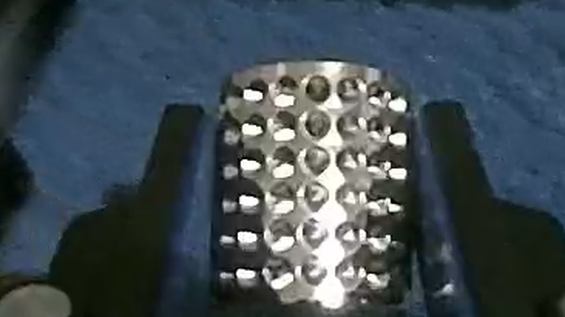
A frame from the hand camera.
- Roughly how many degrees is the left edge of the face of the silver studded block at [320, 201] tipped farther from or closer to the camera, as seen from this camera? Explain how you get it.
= Normal (right, down, forward): [0.05, -0.01, -1.00]
Result: 5° closer to the camera
